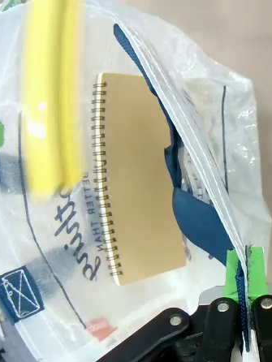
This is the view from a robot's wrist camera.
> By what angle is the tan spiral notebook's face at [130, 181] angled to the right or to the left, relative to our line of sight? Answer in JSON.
{"direction": "right", "degrees": 20}
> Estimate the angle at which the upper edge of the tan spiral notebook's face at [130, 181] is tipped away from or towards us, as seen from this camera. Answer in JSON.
{"direction": "towards", "degrees": 2}
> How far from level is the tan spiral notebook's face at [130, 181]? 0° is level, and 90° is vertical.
49°
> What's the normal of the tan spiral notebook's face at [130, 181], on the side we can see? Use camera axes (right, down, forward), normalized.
[0.36, 0.04, -0.93]
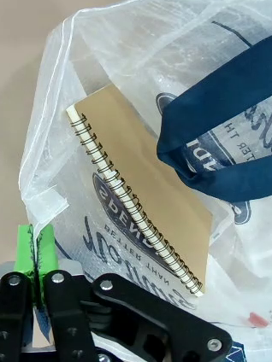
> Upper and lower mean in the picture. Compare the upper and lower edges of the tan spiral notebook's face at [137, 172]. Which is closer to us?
lower
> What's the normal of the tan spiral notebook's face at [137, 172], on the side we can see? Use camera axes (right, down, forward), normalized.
[0.69, -0.22, -0.69]
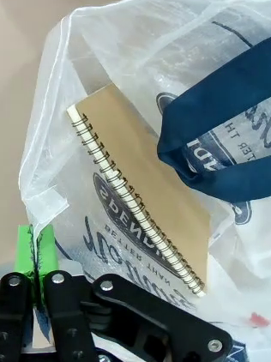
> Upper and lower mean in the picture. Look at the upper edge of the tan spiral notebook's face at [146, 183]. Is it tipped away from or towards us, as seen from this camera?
away
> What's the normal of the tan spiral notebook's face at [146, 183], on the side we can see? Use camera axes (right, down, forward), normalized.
[0.62, -0.16, -0.77]
